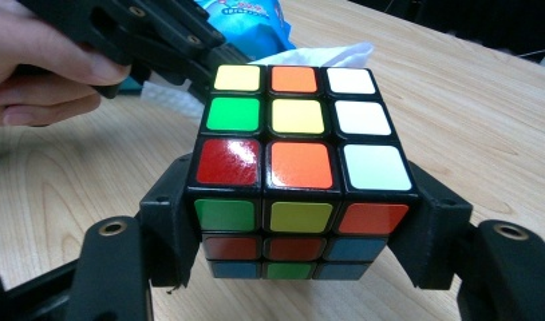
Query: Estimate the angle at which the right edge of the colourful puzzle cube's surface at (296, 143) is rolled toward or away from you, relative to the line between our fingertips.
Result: away by 1 degree
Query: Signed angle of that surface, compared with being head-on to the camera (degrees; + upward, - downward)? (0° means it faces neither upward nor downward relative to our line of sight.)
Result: 40
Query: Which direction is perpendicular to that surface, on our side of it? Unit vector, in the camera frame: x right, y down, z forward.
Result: [0.07, -0.59, -0.81]
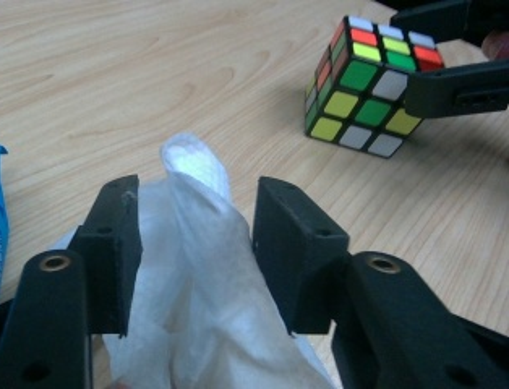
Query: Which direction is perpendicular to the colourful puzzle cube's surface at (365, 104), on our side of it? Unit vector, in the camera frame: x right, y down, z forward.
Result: [-0.10, 0.73, -0.67]
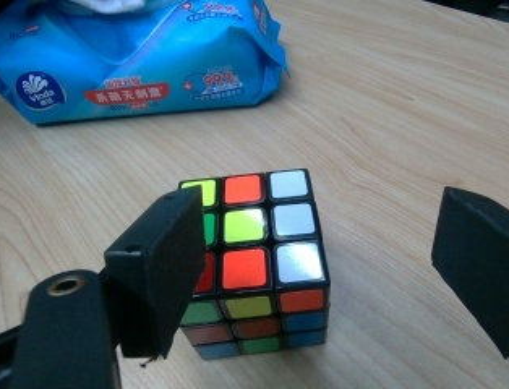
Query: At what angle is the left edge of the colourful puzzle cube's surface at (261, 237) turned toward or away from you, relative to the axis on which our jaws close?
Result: away by 4 degrees
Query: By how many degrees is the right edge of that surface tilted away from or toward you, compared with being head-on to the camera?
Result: toward by 8 degrees
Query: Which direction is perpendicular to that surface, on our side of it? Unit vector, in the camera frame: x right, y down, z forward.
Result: [-0.12, -0.66, -0.74]
